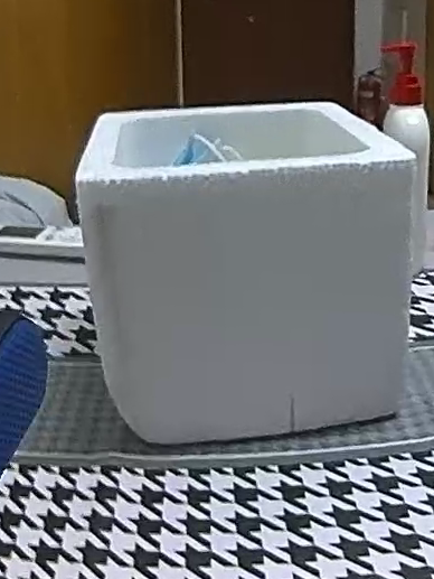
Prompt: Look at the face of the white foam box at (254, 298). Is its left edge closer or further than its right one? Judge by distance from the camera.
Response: closer

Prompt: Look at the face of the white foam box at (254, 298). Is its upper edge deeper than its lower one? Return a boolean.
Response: false

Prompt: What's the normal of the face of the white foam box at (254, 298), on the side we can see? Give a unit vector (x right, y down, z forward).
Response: [0.11, 0.41, -0.90]

